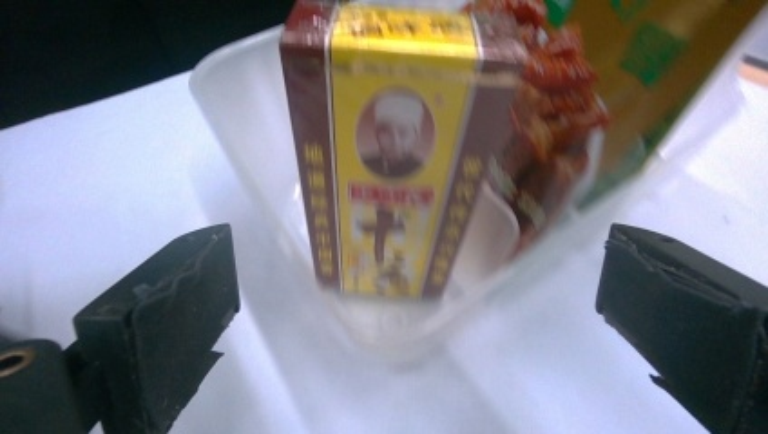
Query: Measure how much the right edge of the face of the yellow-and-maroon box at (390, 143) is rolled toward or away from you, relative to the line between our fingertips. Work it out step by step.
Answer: Normal (right, down, forward): [-0.09, 0.76, -0.64]
Line between the fingertips: [1.00, 0.01, 0.01]
Result: toward me by 5 deg
